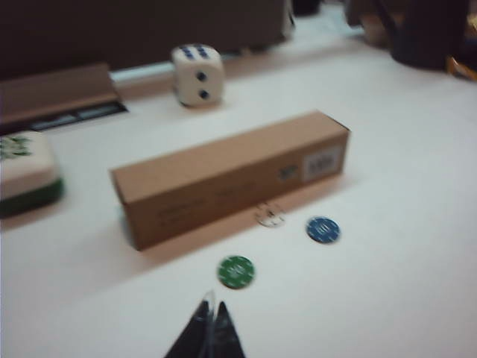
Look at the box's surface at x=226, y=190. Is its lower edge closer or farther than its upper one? farther
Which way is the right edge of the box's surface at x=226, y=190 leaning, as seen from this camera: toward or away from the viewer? away
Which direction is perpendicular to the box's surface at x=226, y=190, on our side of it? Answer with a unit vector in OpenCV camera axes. (0.47, 0.50, -0.72)
